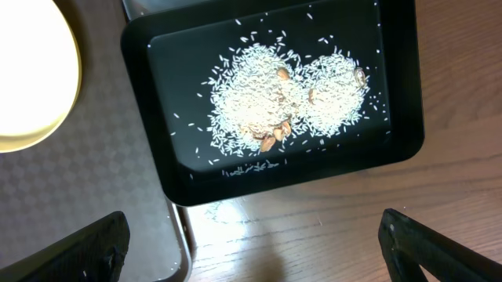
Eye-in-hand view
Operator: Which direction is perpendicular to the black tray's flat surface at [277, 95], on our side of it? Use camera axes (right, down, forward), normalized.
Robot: [0.05, 0.20, -0.98]
